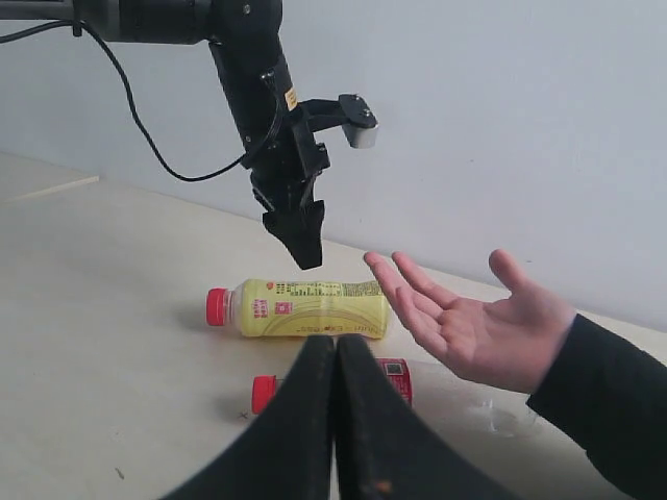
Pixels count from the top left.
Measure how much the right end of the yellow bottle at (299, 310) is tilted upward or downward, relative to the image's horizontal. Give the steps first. Ends: right (389, 310); left (207, 309)
Result: 0 deg.
